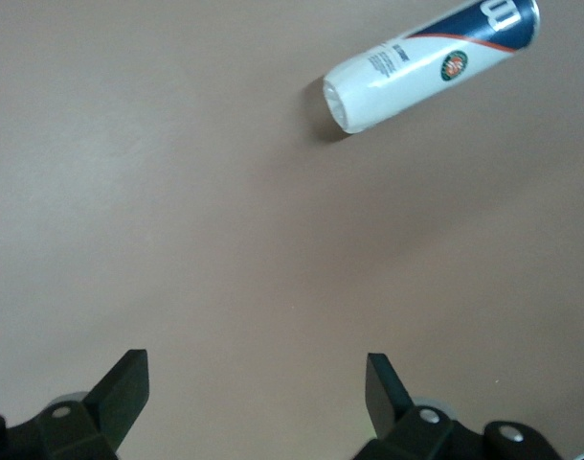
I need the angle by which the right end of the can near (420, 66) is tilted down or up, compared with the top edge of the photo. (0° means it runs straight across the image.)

25° up

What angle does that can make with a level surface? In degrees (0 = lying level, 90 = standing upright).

2°

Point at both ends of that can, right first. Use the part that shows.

(538, 11) and (329, 109)

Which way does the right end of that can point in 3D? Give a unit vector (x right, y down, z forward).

[0.91, -0.41, -0.02]

